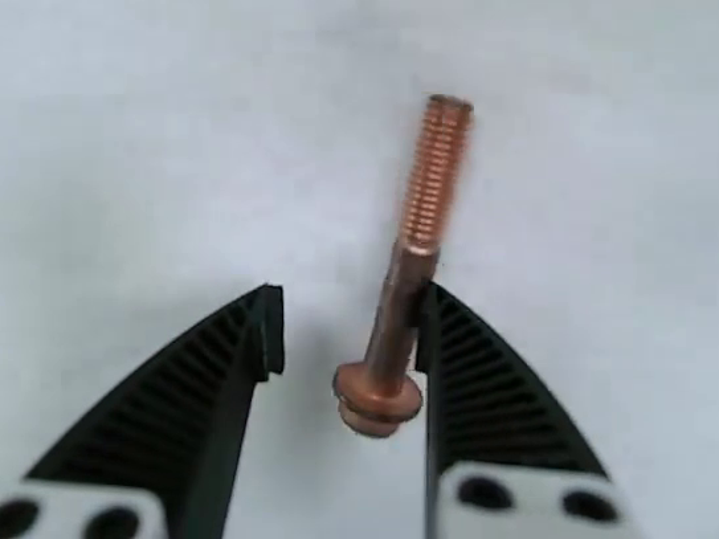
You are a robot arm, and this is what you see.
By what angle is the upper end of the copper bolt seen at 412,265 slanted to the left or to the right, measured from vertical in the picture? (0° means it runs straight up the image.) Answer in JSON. {"direction": "right", "degrees": 14}
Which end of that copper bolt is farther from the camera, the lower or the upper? lower
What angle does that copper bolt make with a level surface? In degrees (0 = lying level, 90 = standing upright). 11 deg
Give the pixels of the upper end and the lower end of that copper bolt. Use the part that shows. 456,98 and 368,435
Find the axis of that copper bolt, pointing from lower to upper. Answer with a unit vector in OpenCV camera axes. x=0.23, y=-0.93, z=-0.28
